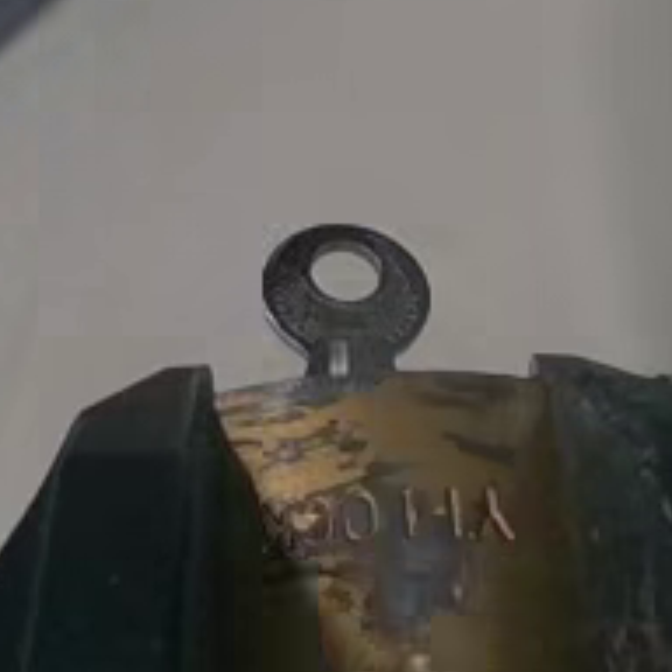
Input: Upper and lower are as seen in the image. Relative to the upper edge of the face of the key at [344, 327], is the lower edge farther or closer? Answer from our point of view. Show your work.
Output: Normal (right, down, forward): (-0.02, -0.42, -0.91)
Result: Closer.
